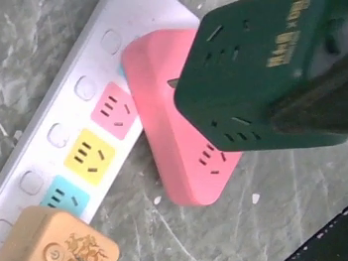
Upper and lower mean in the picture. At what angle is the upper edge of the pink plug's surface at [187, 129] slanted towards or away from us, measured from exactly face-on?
Away from us by 5°.
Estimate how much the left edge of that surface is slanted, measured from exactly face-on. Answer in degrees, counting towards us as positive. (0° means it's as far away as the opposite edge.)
40
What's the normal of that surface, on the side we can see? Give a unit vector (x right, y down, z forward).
[0.63, -0.07, -0.78]
